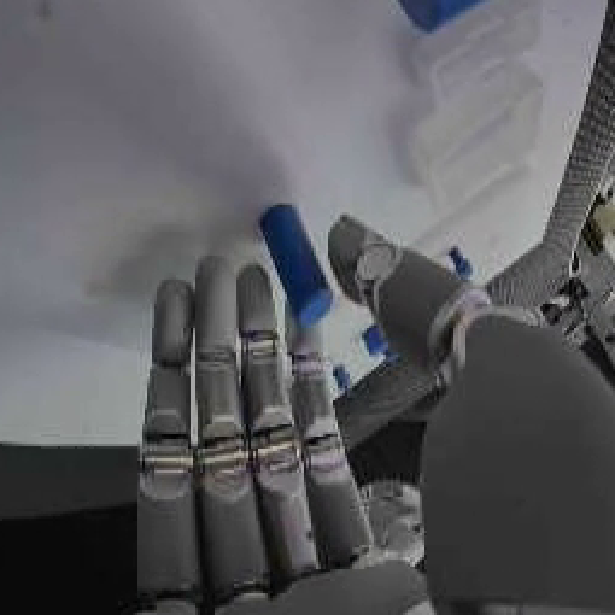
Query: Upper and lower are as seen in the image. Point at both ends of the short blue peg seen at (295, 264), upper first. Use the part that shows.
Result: (272, 206) and (318, 322)
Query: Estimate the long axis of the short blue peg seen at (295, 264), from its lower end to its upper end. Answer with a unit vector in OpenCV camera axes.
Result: [-0.39, -0.80, 0.46]
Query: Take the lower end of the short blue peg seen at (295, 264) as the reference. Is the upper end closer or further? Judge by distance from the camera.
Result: further
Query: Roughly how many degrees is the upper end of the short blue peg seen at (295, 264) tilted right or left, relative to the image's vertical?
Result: 21 deg left
